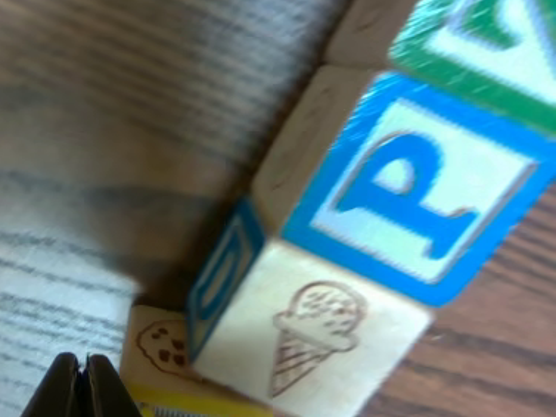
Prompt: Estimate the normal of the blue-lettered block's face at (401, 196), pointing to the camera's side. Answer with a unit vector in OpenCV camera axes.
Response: x=0.20, y=0.31, z=-0.93

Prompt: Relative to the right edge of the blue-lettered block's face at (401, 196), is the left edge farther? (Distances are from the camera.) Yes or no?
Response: no

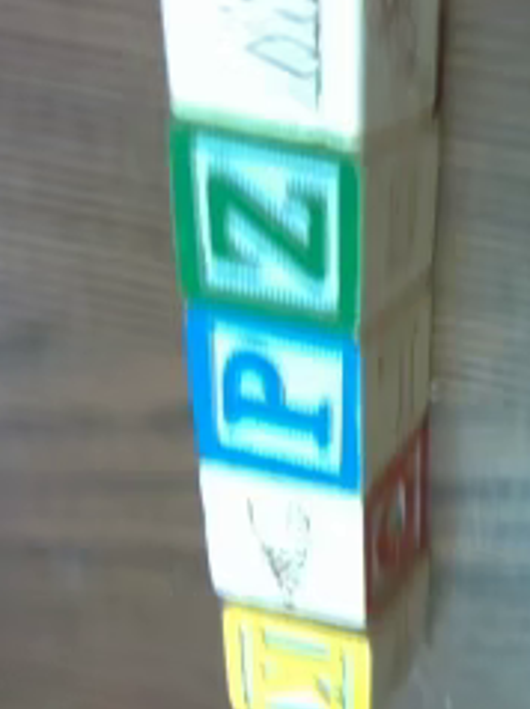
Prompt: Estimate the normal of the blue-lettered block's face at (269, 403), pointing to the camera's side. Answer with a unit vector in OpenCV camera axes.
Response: x=-0.49, y=0.43, z=-0.76

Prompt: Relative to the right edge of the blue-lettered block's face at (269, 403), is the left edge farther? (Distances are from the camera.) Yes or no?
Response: yes

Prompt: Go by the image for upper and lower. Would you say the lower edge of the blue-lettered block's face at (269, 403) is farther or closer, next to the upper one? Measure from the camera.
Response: farther

